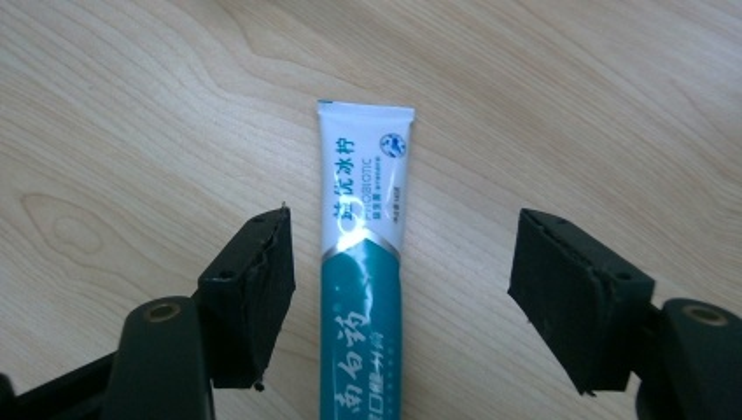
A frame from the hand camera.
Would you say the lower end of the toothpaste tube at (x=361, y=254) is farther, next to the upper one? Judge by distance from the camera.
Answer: No
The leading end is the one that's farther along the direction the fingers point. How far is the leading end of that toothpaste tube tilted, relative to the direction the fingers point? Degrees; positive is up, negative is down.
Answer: 56
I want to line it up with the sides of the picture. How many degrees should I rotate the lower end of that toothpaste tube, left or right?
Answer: Turn it 1 deg right
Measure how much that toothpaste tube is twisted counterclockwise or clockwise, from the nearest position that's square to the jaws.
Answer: 0 deg
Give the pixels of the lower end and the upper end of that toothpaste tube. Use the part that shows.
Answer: (x=359, y=419) and (x=363, y=102)
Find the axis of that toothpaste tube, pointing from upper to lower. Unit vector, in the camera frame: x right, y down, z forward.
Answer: x=-0.01, y=0.96, z=-0.28
